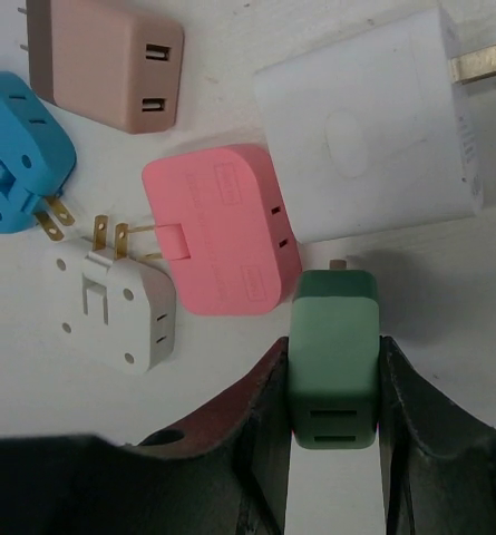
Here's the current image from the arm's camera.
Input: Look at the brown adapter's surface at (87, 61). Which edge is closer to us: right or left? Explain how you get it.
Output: Normal (right, down, forward): (-0.48, 0.35, -0.80)
Result: right
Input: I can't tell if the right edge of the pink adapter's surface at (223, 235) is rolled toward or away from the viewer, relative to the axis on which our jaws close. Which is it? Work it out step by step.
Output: Normal (right, down, forward): (-0.56, 0.33, -0.76)
Line between the fingertips: (0.97, 0.00, -0.24)
Result: toward
